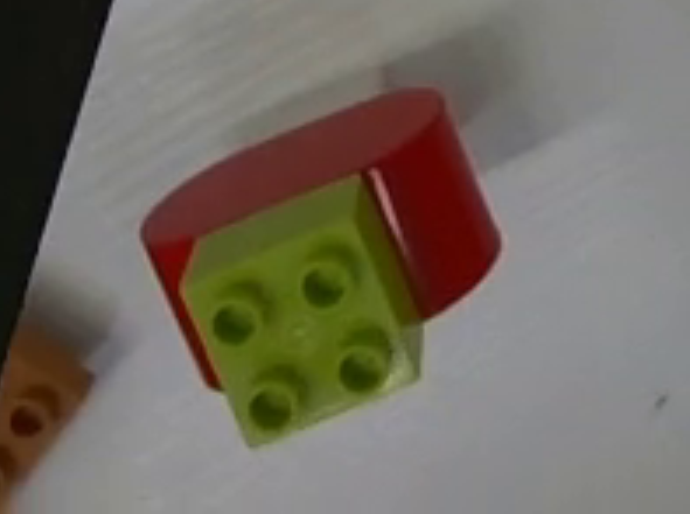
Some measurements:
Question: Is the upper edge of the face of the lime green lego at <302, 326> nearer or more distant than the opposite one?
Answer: nearer

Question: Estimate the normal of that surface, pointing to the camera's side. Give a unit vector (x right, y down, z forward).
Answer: x=-0.10, y=0.33, z=-0.94

